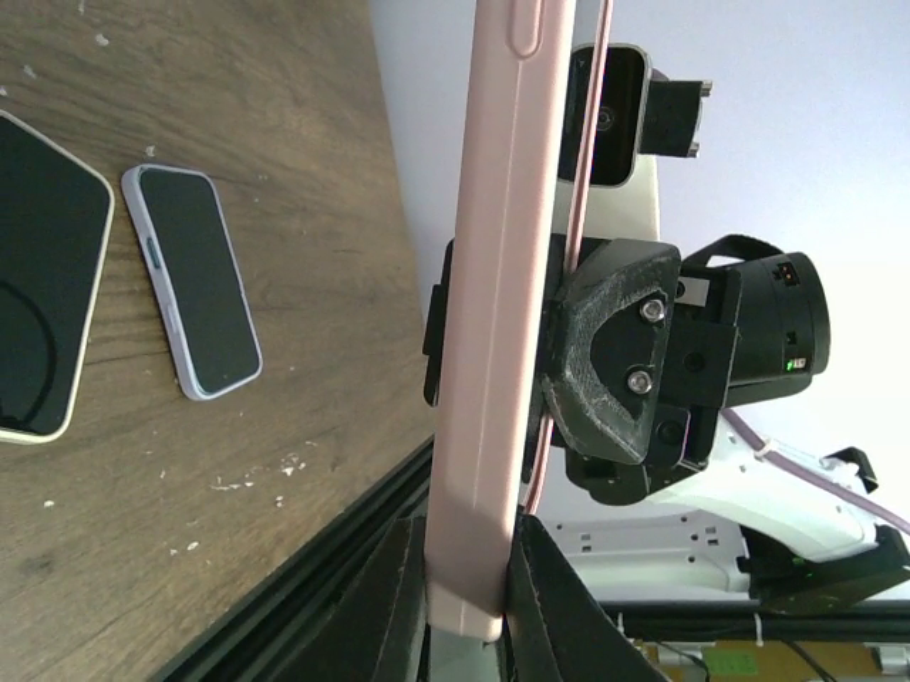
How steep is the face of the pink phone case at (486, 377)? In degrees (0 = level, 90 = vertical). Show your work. Normal (right, down, forward): [-0.05, 0.11, -0.99]
Up: [0.94, -0.15, -0.29]
Result: 77°
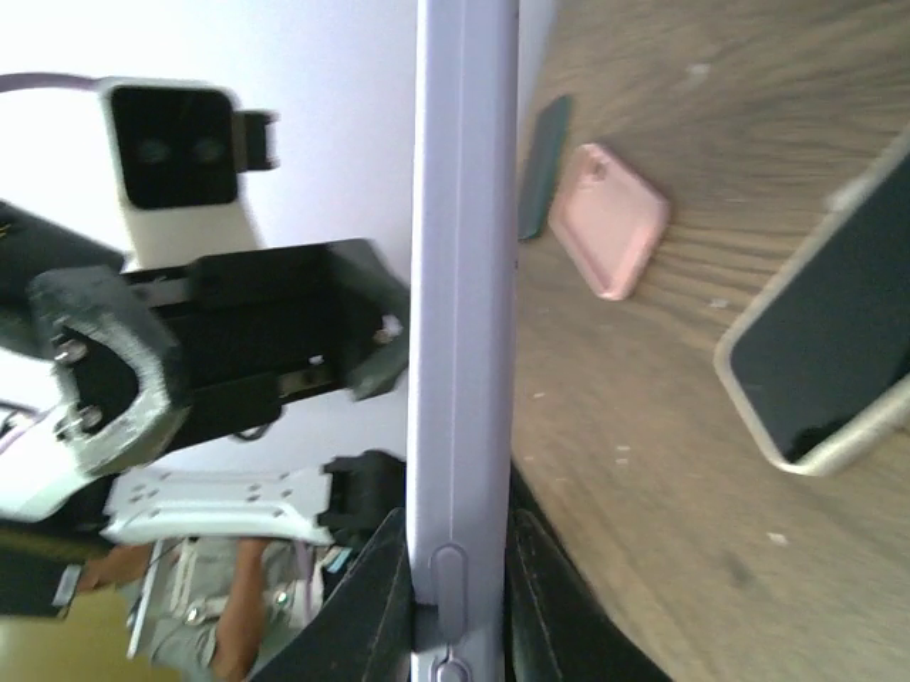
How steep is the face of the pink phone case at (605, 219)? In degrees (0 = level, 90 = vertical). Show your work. Normal (right, down, forward): [-0.95, -0.19, -0.25]
Up: [-0.94, -0.20, -0.27]
Result: 1°
